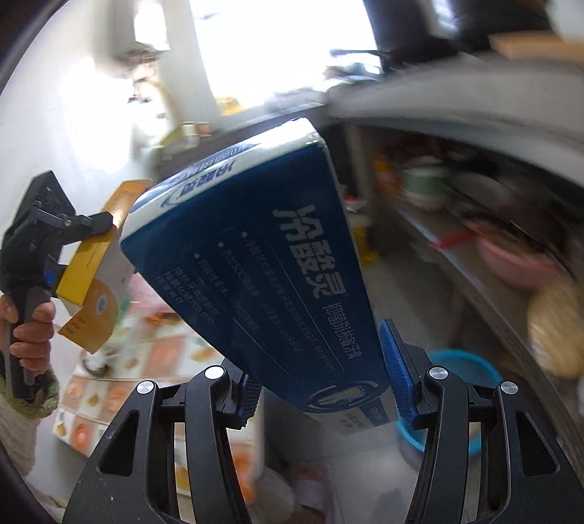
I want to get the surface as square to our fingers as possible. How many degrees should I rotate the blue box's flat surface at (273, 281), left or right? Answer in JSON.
{"turn": "left", "degrees": 12}

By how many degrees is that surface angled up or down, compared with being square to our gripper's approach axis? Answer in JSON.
{"direction": "down", "degrees": 24}

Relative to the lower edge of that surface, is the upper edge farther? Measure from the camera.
no

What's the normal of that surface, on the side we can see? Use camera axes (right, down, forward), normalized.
x=0.09, y=0.59, z=-0.80

